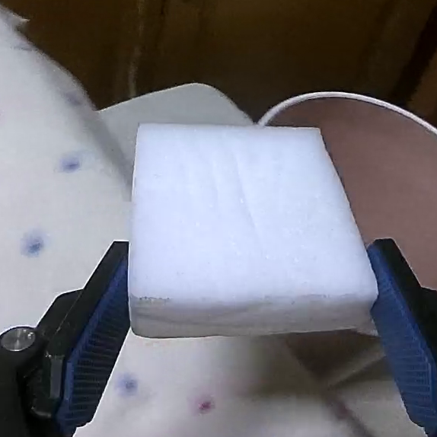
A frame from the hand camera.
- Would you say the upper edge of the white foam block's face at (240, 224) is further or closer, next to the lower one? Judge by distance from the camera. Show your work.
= Normal (right, down, forward): (0.06, -0.70, -0.71)
Result: further
